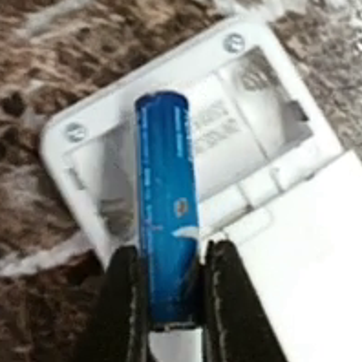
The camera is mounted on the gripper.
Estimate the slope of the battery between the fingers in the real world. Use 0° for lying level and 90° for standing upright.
23 degrees
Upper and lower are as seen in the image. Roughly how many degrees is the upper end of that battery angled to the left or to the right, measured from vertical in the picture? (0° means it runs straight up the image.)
Left by 2 degrees
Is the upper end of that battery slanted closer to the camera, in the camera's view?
No
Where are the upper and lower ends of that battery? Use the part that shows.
[163, 92] and [172, 329]
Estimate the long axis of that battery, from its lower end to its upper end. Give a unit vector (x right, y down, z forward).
[-0.05, -0.95, 0.31]
